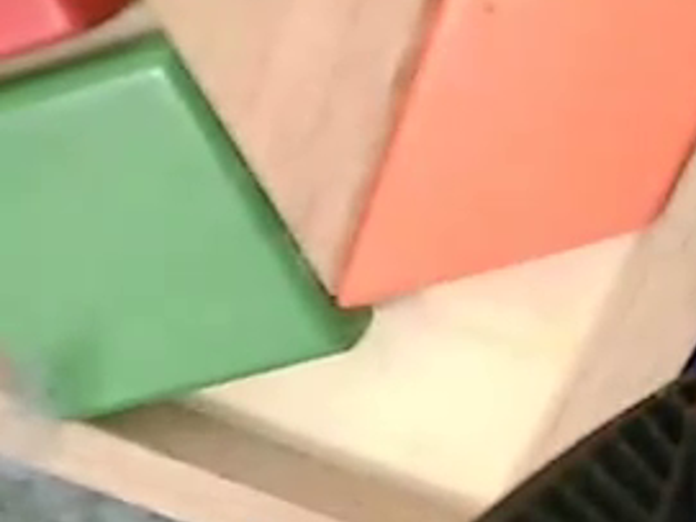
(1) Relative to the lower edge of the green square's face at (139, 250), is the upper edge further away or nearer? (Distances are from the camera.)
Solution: Nearer.
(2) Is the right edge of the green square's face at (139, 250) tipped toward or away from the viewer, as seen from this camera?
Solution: Toward the viewer.
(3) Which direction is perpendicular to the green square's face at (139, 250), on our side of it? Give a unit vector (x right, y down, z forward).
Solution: x=-0.40, y=0.48, z=-0.78
